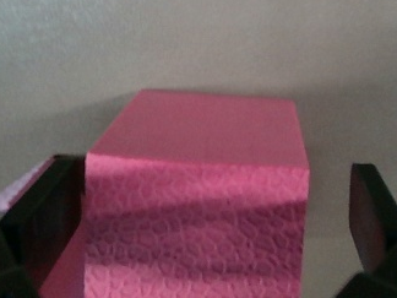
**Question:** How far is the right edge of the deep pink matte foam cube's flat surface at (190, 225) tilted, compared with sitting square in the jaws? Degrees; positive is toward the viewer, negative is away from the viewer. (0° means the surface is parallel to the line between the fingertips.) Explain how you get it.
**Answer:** Normal (right, down, forward): (-0.12, 0.37, -0.92)
Line between the fingertips: (0.99, 0.00, -0.10)
Result: 1

